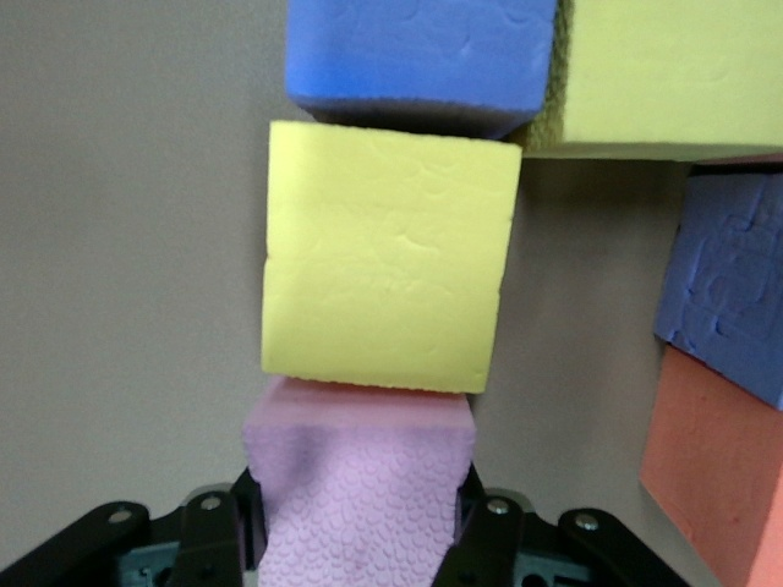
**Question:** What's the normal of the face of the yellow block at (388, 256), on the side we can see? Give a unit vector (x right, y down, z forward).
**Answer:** (-0.02, 0.20, -0.98)

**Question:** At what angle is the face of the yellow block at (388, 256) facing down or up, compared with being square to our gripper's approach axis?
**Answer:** Down by 7 deg

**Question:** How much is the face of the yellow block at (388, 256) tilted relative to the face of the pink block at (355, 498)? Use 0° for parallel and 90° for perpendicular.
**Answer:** 1 deg

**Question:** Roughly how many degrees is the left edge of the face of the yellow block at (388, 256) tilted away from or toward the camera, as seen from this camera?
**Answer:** Away from the camera by 1 deg

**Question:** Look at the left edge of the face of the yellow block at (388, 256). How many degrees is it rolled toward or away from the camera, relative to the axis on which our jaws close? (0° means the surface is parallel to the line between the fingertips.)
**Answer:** Away from the camera by 1 deg

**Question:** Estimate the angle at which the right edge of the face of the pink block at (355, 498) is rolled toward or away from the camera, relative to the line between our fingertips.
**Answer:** Toward the camera by 1 deg

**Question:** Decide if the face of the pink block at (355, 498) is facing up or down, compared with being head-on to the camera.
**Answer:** Down

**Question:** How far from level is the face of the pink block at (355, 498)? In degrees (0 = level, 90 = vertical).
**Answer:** 1 deg

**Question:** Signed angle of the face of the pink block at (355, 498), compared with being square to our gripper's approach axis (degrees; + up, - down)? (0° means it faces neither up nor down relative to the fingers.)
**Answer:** -8

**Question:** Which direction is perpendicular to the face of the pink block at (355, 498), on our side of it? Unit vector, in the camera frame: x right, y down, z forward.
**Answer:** (-0.02, 0.21, -0.98)

